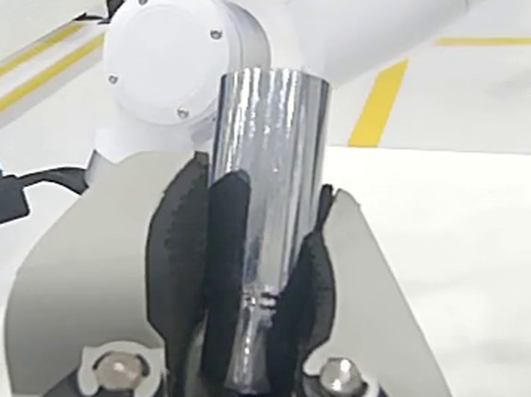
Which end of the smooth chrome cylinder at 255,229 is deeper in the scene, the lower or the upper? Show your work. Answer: Ends: upper 274,67; lower 236,392
Axis, lower to upper (right, down, forward): [0.11, -0.97, 0.23]
Result: The upper end
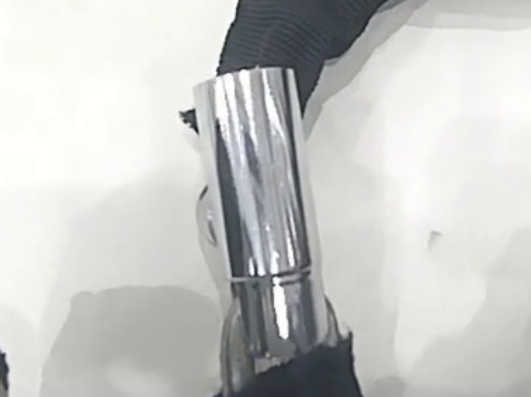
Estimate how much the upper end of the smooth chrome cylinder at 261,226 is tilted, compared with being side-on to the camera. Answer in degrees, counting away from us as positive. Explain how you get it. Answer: Ends: upper 242,70; lower 281,386
Axis, lower to upper (right, down, forward): [-0.12, -0.99, 0.10]
Result: 4
